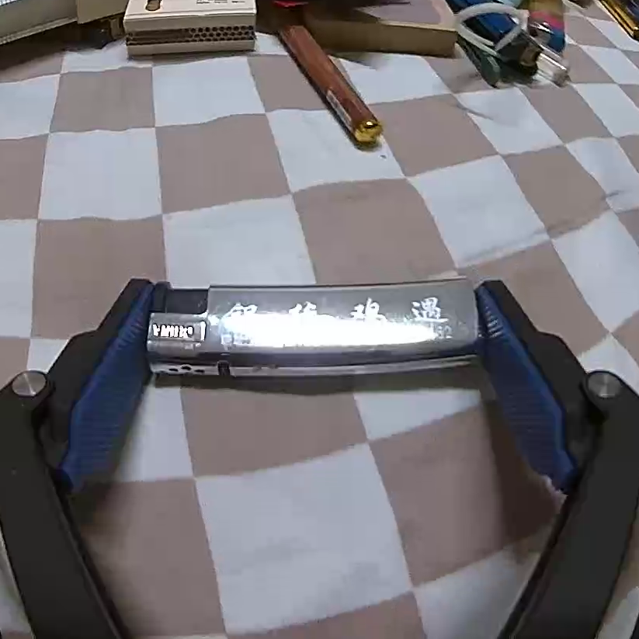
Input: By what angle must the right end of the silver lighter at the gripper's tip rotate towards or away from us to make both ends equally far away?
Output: turn it 5° towards us
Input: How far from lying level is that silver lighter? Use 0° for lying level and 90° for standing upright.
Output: 3°
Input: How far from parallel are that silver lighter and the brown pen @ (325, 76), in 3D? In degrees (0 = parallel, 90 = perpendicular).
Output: 69°
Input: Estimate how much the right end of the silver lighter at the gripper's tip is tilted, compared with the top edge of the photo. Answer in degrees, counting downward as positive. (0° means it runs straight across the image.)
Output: -3
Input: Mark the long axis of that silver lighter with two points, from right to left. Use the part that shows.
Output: (477, 318) and (147, 332)
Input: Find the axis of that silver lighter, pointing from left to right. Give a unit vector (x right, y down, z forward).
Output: [0.99, -0.04, 0.10]
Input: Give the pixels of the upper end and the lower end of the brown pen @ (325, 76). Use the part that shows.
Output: (273, 10) and (376, 142)
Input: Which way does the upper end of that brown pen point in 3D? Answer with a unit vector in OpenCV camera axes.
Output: [-0.43, -0.84, 0.34]
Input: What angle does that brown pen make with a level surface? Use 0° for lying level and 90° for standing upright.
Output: 0°
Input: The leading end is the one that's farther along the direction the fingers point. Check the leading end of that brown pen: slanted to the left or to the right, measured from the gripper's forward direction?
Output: left
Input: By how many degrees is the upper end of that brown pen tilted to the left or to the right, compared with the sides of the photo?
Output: 38° left
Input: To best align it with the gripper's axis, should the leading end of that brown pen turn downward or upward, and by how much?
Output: turn it 33° down
